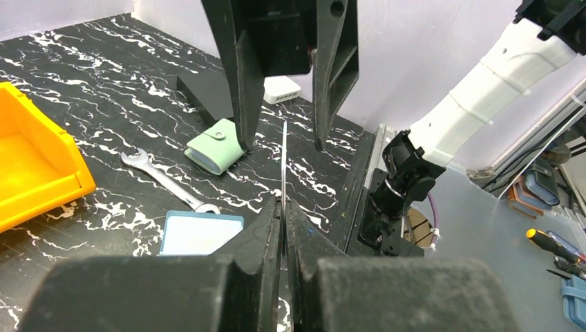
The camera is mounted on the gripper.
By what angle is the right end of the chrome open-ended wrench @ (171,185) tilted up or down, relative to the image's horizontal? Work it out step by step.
Ends: right (215,219); left (125,149)
Result: Down by 38°
